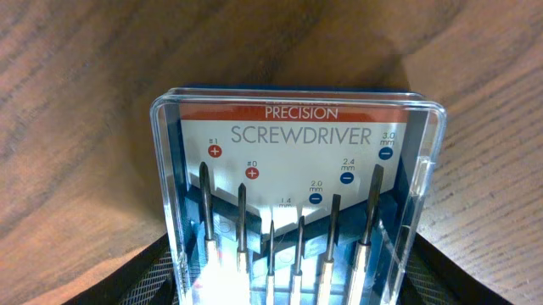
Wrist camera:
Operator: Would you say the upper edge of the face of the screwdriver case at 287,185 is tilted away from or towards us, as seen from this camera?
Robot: Towards
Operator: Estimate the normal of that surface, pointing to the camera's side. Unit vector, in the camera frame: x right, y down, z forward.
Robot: [-0.01, 0.36, -0.93]
